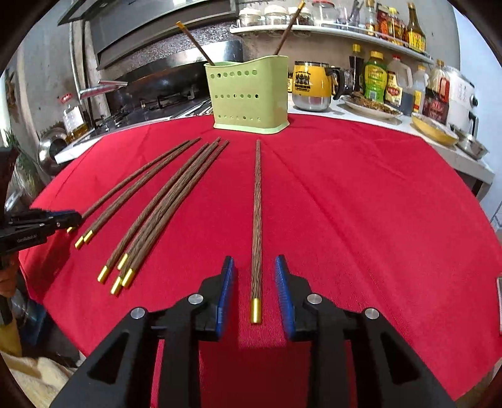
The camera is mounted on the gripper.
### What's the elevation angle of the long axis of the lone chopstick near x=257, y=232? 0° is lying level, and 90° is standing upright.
0 degrees

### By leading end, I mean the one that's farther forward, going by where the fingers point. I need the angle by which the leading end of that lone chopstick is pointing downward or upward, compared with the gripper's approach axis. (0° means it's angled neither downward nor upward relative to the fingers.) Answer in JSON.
{"direction": "up", "degrees": 30}

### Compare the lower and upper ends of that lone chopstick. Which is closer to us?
The lower end

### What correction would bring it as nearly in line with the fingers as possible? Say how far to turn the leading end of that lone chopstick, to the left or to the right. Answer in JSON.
{"turn": "left", "degrees": 2}

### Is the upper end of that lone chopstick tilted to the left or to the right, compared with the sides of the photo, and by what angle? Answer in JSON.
{"direction": "right", "degrees": 1}

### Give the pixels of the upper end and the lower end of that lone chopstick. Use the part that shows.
x=258, y=140 and x=255, y=324

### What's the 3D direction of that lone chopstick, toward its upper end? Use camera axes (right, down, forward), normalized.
x=0.03, y=-0.67, z=0.74

